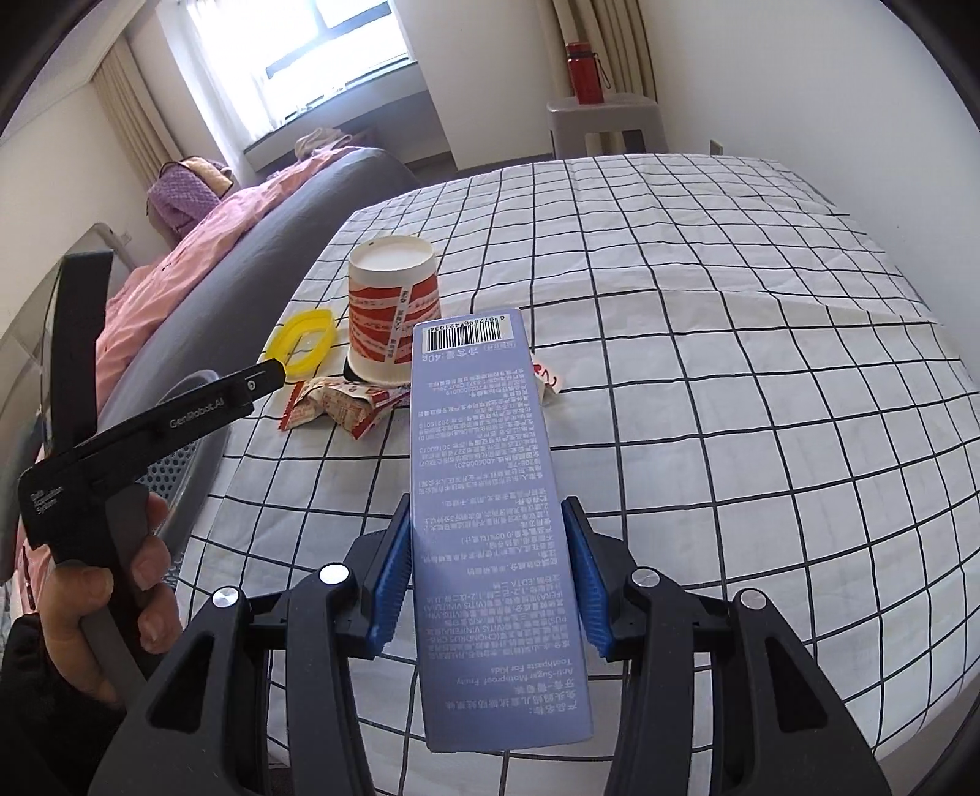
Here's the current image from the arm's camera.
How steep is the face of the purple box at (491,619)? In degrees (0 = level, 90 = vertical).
8°
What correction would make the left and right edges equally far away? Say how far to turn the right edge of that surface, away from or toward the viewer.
turn it away from the viewer by 7°
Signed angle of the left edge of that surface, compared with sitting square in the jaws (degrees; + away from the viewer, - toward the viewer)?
8
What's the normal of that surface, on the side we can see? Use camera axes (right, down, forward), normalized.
x=-0.13, y=-0.62, z=-0.77
